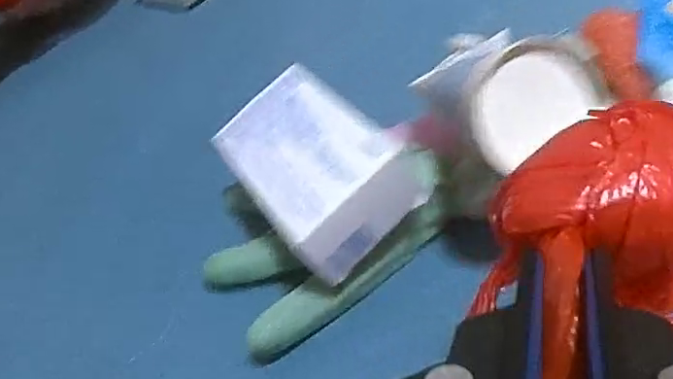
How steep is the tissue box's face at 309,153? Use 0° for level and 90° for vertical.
15 deg
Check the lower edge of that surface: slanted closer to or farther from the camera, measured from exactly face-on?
Closer
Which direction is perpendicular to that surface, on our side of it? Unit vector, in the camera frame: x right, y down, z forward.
(-0.48, -0.57, -0.66)
